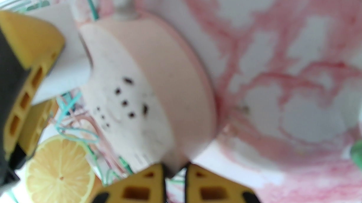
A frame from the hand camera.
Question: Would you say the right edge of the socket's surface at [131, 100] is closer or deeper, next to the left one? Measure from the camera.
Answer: Closer.

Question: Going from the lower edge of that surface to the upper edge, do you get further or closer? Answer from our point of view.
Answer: Closer.

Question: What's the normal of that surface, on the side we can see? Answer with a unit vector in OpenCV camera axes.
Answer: (-0.60, 0.45, -0.66)

